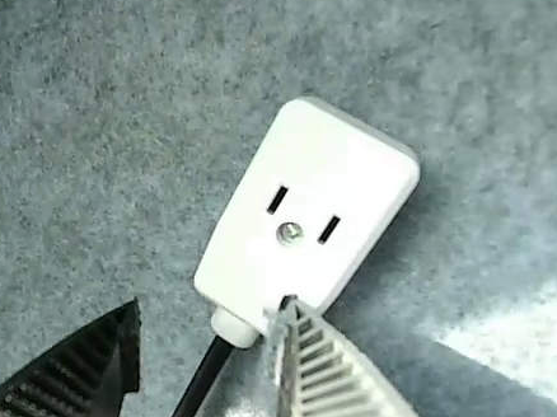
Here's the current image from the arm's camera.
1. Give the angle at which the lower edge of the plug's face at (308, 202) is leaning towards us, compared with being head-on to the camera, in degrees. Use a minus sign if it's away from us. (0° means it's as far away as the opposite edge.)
-6
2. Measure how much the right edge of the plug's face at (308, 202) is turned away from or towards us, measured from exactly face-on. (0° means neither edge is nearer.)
Towards by 9°
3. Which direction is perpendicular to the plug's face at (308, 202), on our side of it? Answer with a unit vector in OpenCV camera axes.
[-0.21, 0.12, -0.97]
